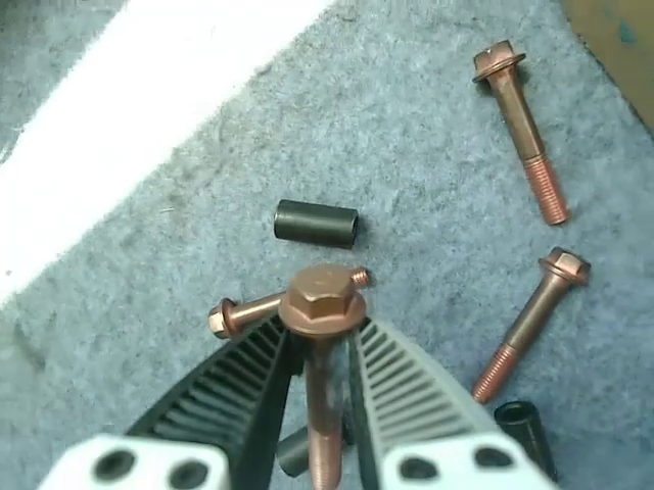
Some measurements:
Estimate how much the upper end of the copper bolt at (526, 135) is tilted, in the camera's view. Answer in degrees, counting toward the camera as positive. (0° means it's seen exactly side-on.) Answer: 7
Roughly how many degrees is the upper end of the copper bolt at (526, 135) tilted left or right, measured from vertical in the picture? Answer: Left by 21 deg
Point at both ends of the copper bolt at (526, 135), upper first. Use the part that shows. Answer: (491, 46) and (560, 223)
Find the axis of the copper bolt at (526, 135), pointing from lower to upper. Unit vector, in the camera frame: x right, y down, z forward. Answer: [-0.43, -0.89, -0.16]
